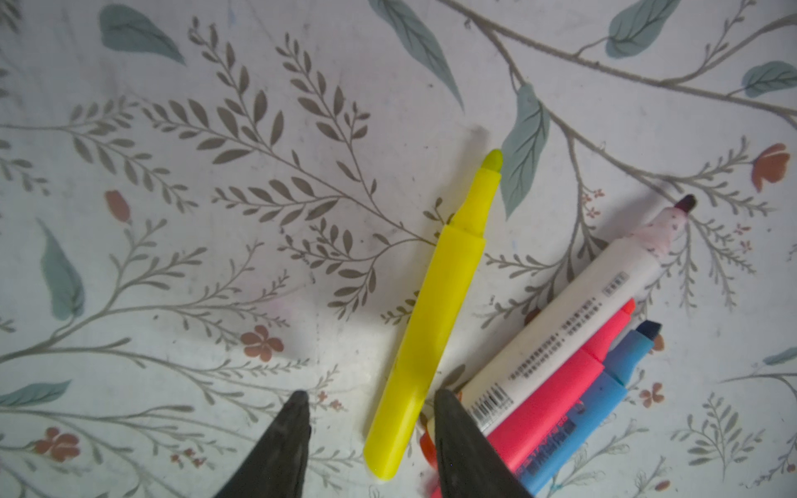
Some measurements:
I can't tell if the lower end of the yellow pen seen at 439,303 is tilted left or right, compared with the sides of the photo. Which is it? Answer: left
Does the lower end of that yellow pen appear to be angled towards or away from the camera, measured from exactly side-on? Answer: away from the camera
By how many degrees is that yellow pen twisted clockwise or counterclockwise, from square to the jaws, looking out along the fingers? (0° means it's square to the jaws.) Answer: 19° clockwise
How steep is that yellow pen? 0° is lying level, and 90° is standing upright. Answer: 2°
